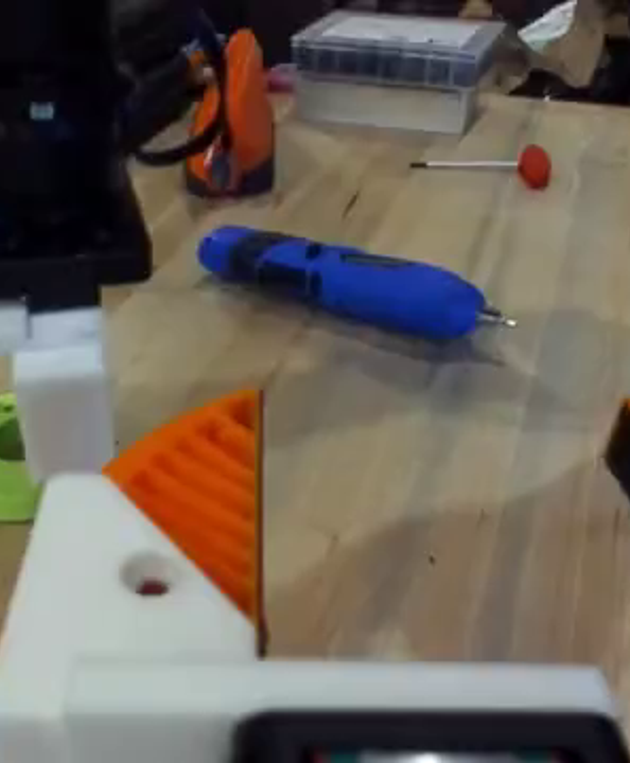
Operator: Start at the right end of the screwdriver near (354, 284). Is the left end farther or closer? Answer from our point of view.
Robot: Farther
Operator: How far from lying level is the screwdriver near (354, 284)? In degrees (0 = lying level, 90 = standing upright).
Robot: 1°
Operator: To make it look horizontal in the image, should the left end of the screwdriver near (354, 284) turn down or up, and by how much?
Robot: Turn it down by 15°
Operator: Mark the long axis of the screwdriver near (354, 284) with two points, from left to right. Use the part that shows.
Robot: (201, 242) and (513, 327)
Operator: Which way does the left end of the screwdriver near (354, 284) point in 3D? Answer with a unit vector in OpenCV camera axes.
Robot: [-0.87, -0.30, 0.38]
